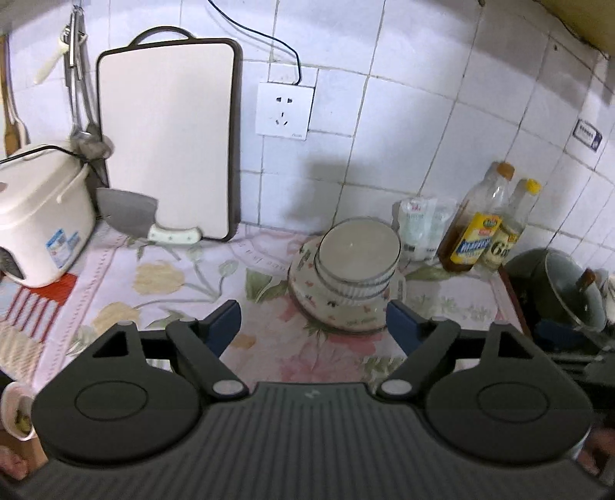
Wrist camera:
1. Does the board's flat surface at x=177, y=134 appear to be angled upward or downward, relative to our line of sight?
Downward.
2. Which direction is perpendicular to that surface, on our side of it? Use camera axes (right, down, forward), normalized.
[-0.02, 0.60, -0.80]
